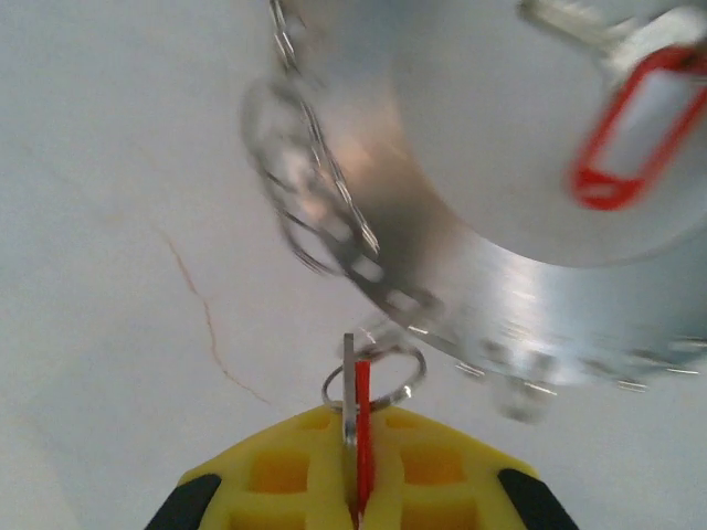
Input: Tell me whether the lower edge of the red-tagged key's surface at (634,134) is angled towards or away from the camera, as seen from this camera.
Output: Away from the camera
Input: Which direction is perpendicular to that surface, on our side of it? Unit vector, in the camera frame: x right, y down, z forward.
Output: [-0.19, 0.43, -0.88]
